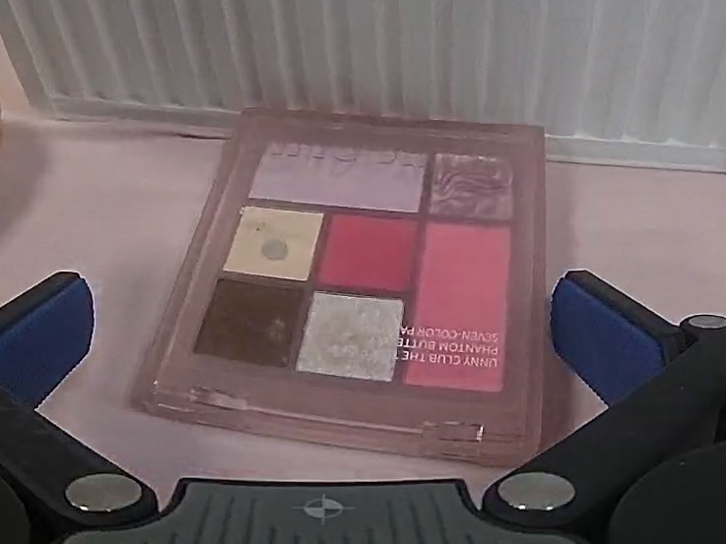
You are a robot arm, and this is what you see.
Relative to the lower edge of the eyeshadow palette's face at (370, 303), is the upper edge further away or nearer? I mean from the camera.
Further away.
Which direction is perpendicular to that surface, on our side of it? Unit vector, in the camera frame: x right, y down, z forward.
[-0.06, -0.55, -0.83]
